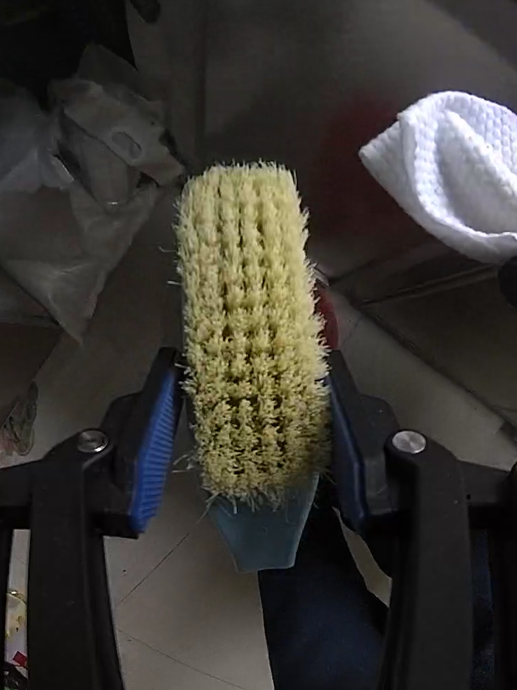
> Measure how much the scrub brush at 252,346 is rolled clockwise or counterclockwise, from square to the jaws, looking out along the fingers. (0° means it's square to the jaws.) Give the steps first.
Ends: upper 238,164; lower 267,526
Axis, lower to upper (right, down, forward): [-0.08, -0.97, 0.24]
Fingers: [-0.04, -0.48, 0.88]
Result: counterclockwise by 6 degrees
